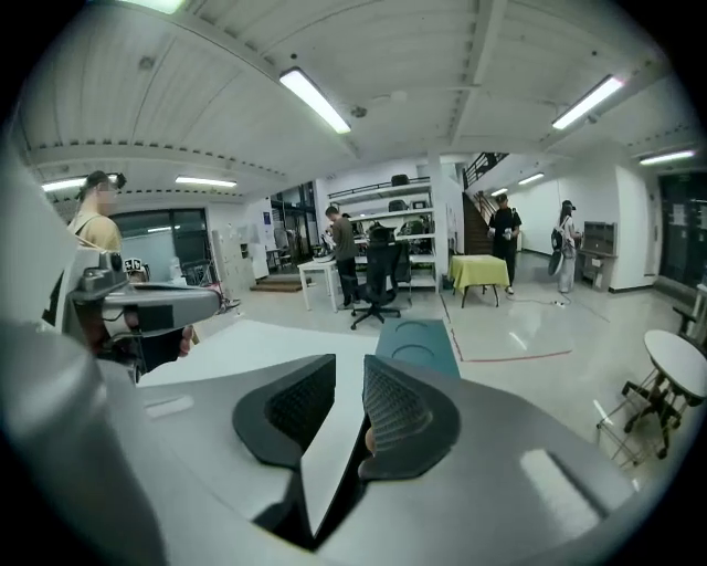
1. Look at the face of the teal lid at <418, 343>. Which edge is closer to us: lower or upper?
lower
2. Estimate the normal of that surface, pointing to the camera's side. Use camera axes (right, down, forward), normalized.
[-0.09, -0.95, -0.29]
